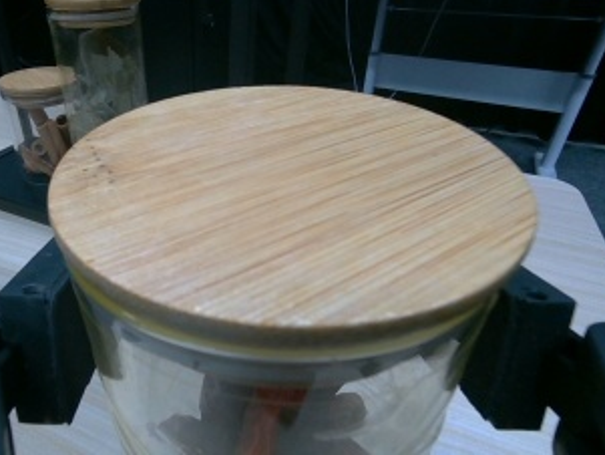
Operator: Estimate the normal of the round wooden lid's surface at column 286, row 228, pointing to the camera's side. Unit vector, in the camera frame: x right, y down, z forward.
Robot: x=0.11, y=-0.79, z=-0.60
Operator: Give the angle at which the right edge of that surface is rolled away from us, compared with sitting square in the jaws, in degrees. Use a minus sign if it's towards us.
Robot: 0
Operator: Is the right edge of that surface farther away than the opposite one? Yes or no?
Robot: yes
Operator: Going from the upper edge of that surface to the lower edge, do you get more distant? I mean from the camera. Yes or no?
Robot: no
